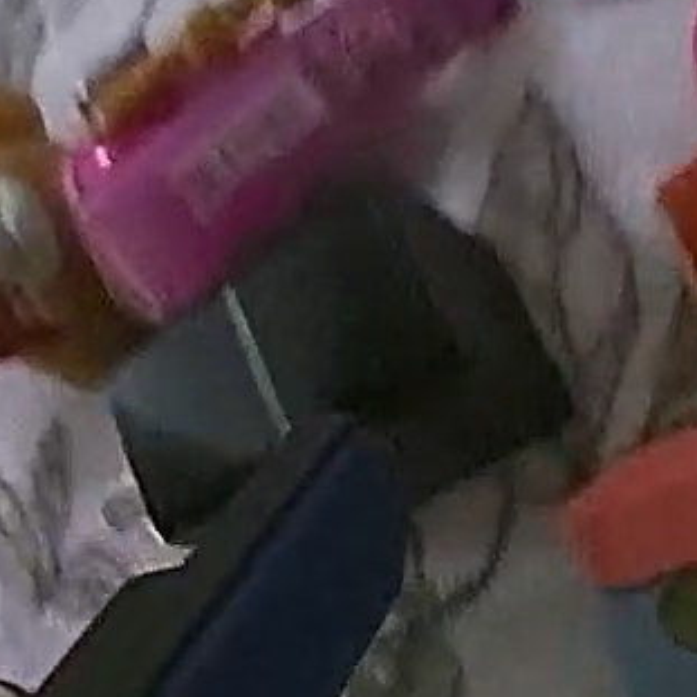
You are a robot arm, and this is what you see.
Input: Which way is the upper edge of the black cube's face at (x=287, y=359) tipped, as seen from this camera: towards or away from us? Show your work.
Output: Normal (right, down, forward): [-0.51, -0.17, -0.85]
Result: Away
